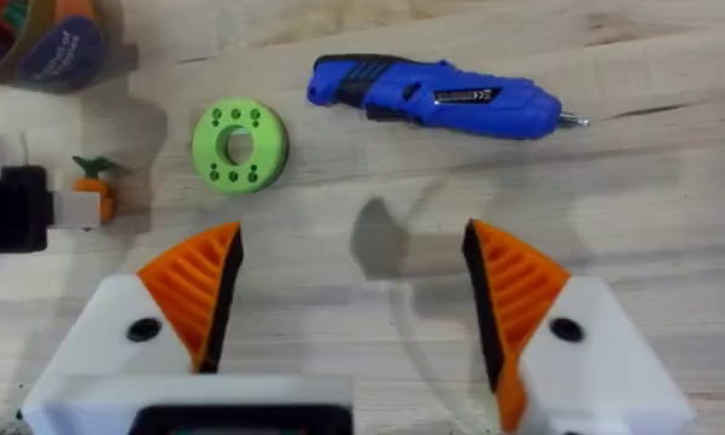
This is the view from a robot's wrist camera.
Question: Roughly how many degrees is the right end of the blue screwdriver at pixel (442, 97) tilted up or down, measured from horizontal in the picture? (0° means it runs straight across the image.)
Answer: Down by 10 degrees

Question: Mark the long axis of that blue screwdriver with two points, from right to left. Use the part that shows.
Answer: (589, 124) and (310, 73)

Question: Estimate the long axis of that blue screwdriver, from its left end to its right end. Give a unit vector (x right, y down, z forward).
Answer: x=0.95, y=0.24, z=-0.20

